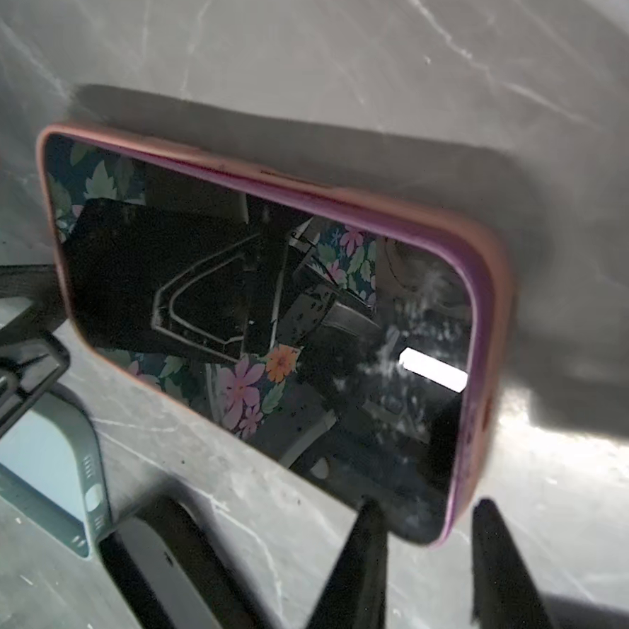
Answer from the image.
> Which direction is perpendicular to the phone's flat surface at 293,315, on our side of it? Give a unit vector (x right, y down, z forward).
x=-0.61, y=0.30, z=-0.73
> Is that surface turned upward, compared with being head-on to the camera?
no
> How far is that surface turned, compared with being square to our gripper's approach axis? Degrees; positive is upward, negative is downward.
13
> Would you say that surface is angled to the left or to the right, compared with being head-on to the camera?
to the left
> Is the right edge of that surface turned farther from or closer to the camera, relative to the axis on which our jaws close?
closer to the camera
